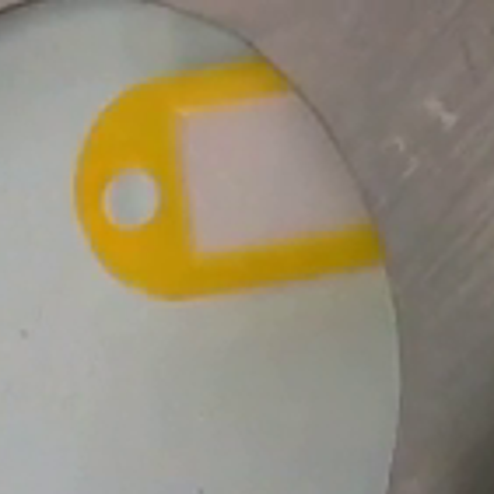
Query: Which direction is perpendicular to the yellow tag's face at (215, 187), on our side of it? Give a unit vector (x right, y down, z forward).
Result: x=-0.40, y=-0.10, z=-0.91
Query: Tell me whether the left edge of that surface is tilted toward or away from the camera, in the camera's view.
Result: away from the camera
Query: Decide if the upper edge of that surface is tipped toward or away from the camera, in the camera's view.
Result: away from the camera
